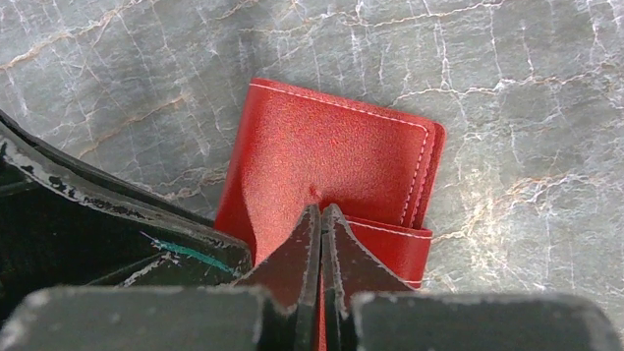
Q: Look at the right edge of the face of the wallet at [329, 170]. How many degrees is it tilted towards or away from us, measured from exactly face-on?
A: towards by 8°
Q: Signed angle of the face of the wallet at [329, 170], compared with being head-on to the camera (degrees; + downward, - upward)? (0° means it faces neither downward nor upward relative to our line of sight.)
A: 5
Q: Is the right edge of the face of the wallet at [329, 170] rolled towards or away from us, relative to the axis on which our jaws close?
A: towards
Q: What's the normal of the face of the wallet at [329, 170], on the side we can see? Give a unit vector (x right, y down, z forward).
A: x=-0.18, y=0.10, z=-0.98
